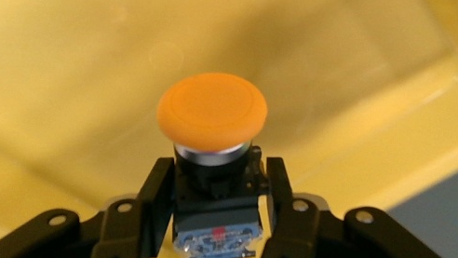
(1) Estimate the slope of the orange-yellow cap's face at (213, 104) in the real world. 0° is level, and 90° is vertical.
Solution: 77°
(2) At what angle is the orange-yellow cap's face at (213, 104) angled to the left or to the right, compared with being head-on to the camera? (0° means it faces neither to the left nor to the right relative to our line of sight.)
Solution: Left by 3°
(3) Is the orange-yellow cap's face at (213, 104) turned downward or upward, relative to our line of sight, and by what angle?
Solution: Up by 41°
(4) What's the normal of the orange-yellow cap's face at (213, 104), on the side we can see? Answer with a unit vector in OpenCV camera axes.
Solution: [-0.01, -0.61, -0.79]
